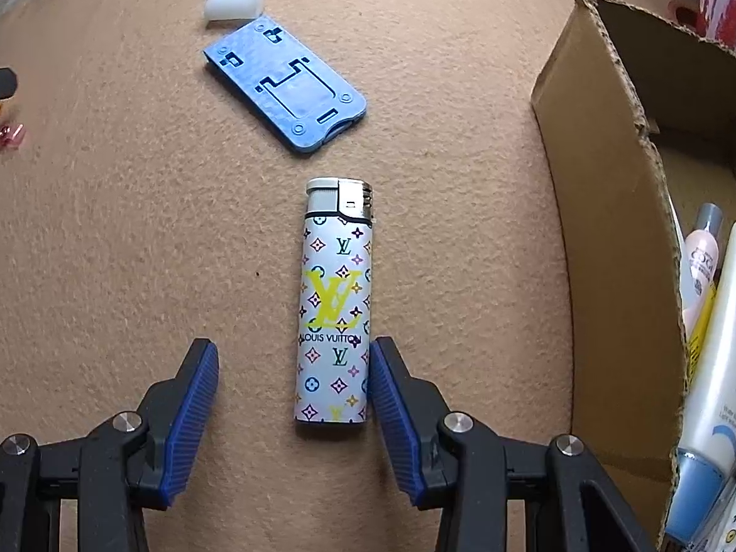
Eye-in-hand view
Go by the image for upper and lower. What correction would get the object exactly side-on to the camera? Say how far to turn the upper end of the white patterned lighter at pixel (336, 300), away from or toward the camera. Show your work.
Ends: upper (340, 177); lower (329, 423)
Axis, lower to upper (right, down, forward): x=0.02, y=-0.97, z=0.23
Result: Turn it toward the camera by 10 degrees
